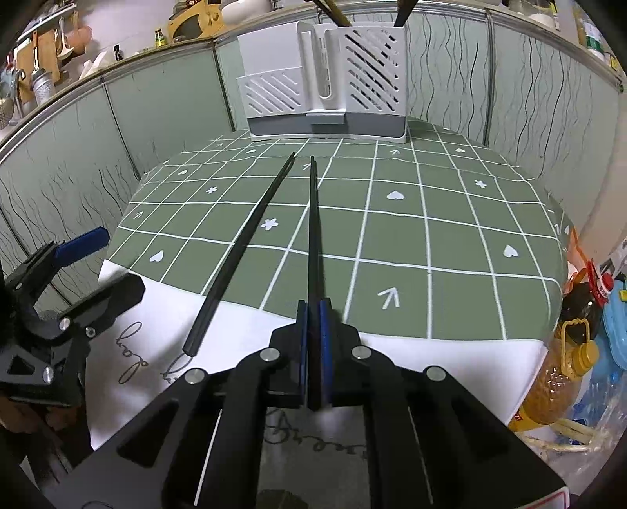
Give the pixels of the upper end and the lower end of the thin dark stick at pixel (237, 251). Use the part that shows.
(295, 152) and (188, 355)

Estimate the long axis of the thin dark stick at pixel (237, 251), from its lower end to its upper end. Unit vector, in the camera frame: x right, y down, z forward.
(0.20, -0.74, 0.64)

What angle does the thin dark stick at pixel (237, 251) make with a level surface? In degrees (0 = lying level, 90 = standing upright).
1 deg

